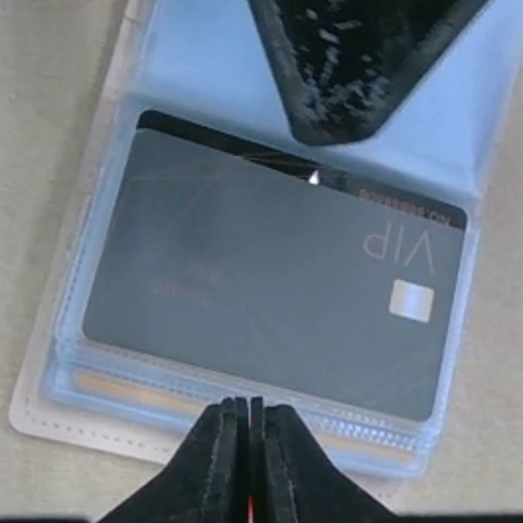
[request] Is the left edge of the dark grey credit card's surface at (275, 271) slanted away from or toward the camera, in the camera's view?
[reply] Toward the camera.
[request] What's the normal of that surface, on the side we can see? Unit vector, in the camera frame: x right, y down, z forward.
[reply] (0.30, -0.10, -0.95)
